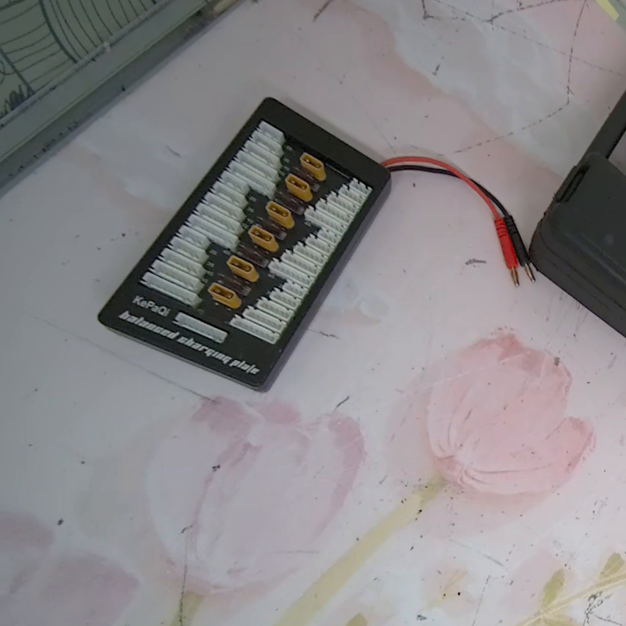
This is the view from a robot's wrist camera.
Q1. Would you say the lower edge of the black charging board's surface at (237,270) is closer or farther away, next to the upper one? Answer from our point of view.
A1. Closer.

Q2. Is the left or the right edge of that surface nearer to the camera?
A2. The right edge.

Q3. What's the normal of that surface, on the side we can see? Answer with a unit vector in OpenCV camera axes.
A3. x=-0.07, y=-0.30, z=-0.95

